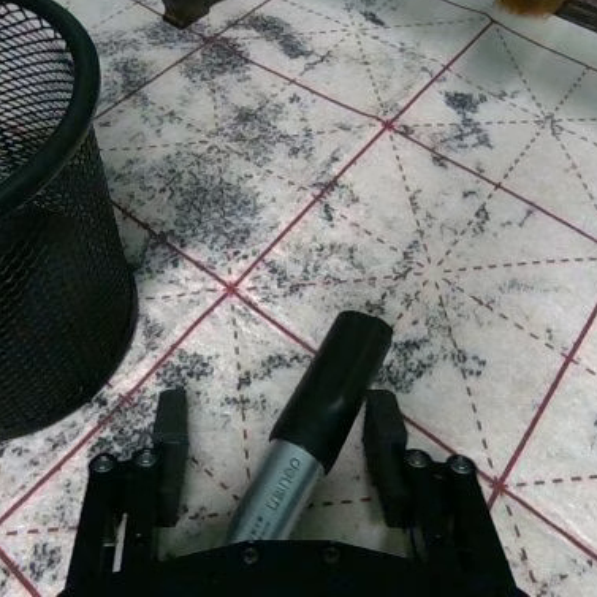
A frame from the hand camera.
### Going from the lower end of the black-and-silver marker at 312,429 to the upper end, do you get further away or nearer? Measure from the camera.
Further away

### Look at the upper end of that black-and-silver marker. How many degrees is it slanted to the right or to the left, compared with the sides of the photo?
To the right by 27°

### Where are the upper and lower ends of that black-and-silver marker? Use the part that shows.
371,315 and 247,554

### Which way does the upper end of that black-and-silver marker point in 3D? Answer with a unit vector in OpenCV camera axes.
x=0.46, y=-0.76, z=0.45

